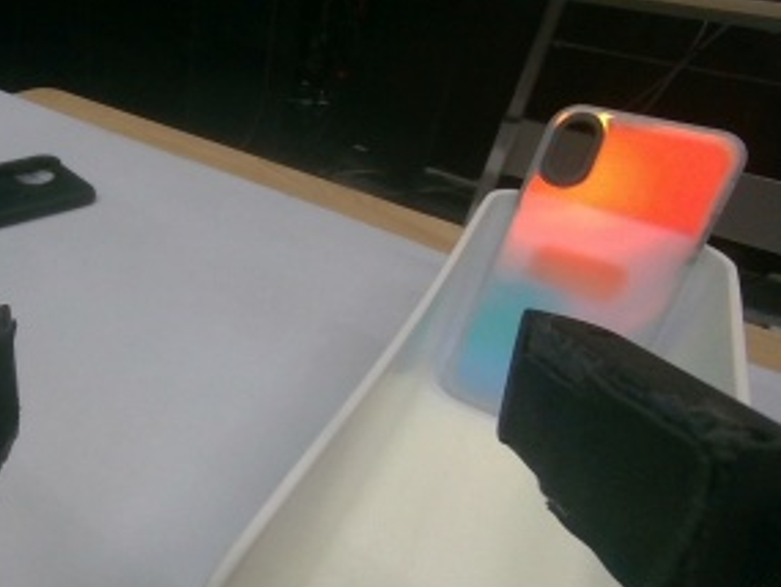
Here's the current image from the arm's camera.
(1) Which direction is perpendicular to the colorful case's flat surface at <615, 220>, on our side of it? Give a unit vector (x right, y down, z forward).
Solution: x=-0.16, y=0.13, z=-0.98
